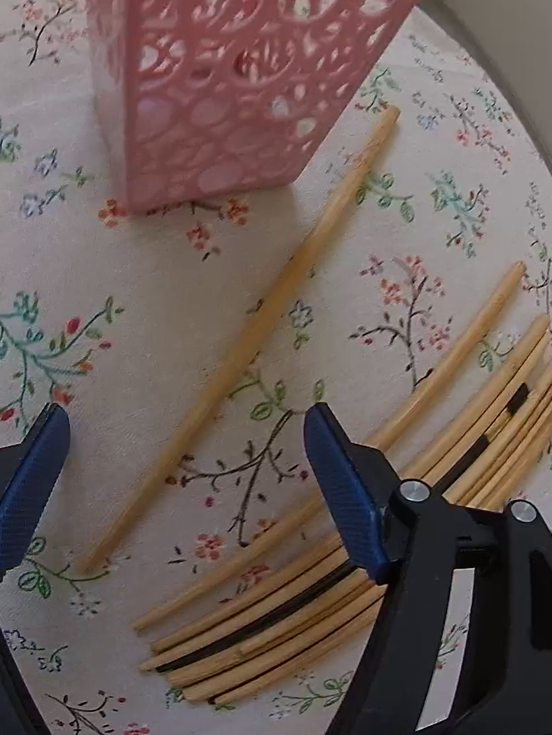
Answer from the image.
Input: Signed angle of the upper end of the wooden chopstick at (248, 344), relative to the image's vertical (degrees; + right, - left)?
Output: 34
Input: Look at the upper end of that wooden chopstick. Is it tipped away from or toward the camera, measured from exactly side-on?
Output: Away from the camera.
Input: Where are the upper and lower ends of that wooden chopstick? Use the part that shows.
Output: (394, 105) and (83, 570)
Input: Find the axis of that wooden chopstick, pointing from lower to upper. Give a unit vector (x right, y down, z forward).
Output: (0.52, -0.81, 0.27)
